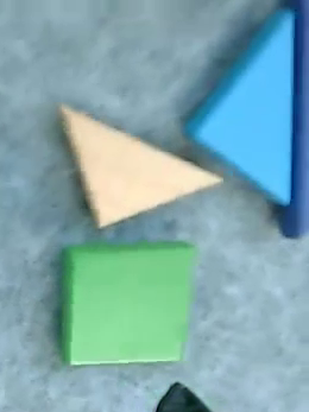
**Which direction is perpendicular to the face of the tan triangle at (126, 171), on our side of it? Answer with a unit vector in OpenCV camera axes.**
x=0.35, y=0.23, z=-0.91

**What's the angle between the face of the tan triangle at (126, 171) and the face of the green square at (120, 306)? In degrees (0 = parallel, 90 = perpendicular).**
3°

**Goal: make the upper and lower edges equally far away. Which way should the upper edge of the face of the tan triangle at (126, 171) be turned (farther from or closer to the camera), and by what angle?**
turn it 10° farther from the camera

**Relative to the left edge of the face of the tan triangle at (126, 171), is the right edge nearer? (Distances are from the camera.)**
no

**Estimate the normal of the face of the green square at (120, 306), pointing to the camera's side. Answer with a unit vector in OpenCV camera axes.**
x=0.36, y=0.18, z=-0.92

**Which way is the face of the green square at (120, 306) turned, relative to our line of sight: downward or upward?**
downward

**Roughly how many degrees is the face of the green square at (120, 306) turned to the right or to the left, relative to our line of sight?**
19° to the right

